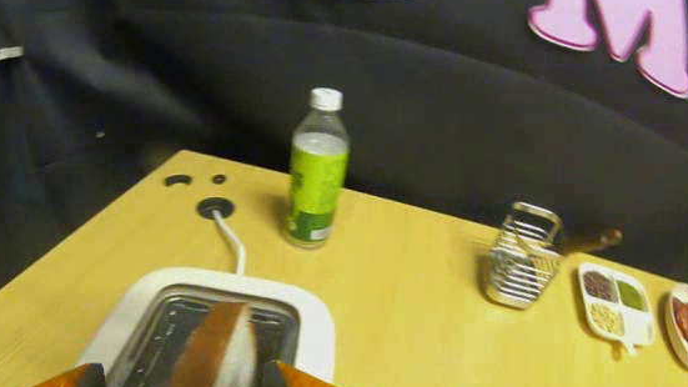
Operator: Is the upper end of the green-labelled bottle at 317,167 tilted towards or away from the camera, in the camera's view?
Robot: towards
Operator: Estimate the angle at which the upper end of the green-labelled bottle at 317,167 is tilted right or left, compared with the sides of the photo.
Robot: 9 deg right
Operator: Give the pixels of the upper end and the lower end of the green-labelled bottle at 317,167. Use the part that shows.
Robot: 327,88 and 303,247
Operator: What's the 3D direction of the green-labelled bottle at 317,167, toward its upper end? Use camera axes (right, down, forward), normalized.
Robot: (0.17, -0.91, -0.38)
